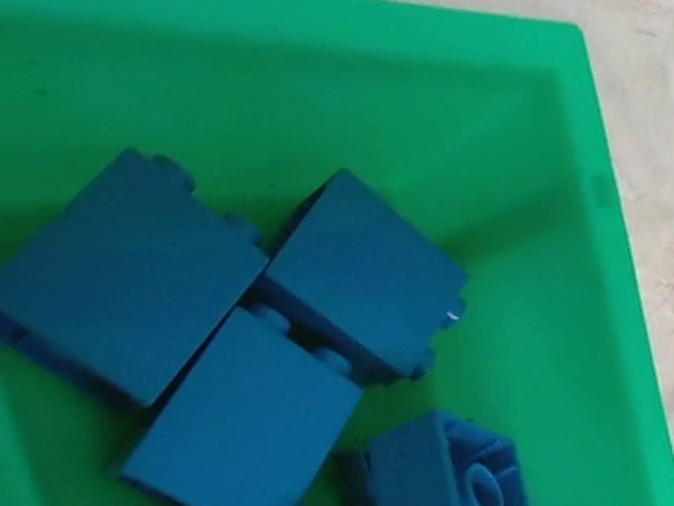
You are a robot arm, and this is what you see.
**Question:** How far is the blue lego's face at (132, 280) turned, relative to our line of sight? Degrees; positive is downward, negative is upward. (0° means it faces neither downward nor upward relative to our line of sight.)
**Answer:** -11

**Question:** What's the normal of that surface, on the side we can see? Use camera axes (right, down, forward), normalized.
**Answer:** x=0.34, y=-0.22, z=-0.92

